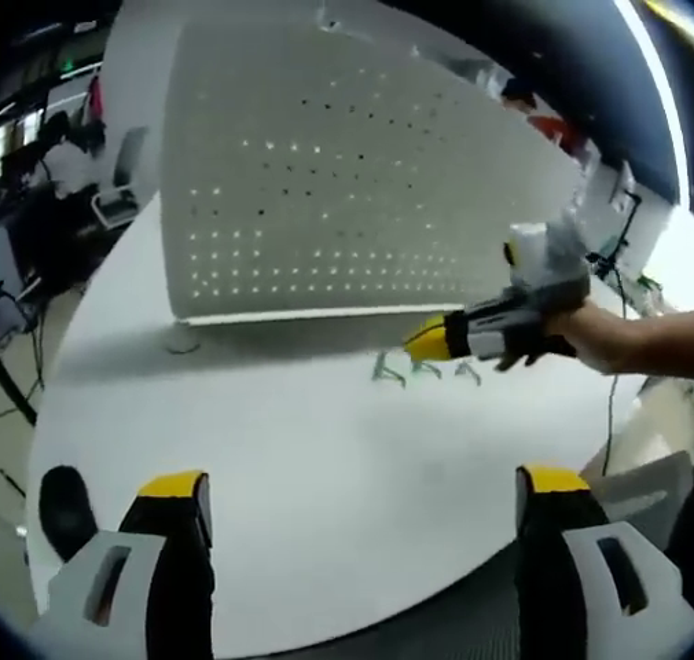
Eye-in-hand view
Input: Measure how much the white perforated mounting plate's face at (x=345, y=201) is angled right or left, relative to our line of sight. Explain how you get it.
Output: Normal (right, down, forward): [0.34, 0.65, -0.68]
Result: right by 20 degrees
